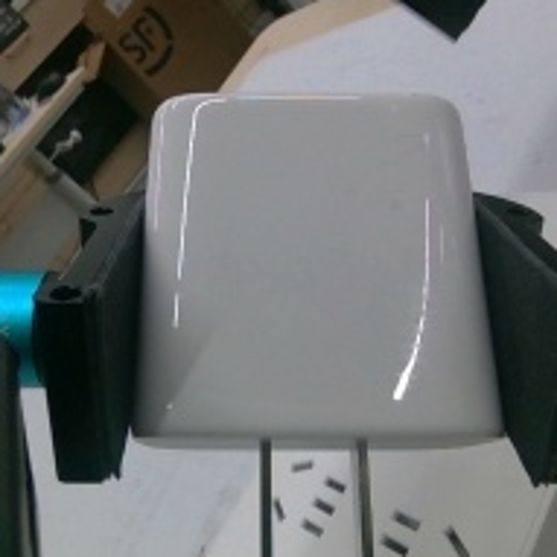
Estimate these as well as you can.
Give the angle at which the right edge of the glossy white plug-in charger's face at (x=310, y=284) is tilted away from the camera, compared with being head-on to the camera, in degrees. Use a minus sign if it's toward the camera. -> 4
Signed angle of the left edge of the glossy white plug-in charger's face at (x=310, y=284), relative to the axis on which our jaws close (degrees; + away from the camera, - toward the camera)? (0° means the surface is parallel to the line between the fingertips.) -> 1
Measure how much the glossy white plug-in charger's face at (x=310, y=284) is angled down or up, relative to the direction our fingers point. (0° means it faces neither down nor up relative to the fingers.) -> up by 37°
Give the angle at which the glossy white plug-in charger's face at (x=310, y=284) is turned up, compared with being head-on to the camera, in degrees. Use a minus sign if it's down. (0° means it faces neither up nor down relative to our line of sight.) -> 15
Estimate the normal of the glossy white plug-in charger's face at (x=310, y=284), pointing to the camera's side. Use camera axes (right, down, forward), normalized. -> (0.03, -0.26, -0.96)
